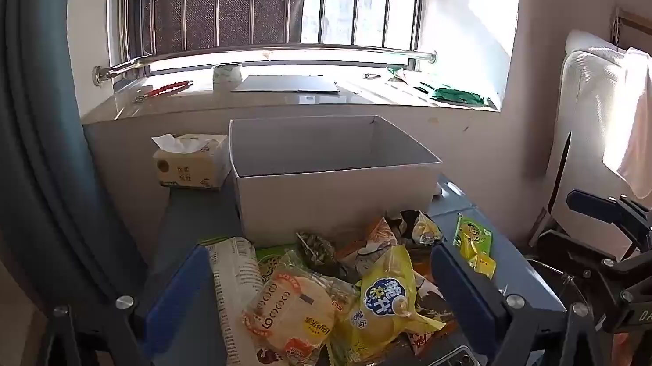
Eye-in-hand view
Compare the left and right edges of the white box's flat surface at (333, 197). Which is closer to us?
The left edge.
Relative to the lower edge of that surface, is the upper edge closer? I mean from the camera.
Yes.
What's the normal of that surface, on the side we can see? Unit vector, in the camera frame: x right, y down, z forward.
(0.24, 0.50, -0.84)
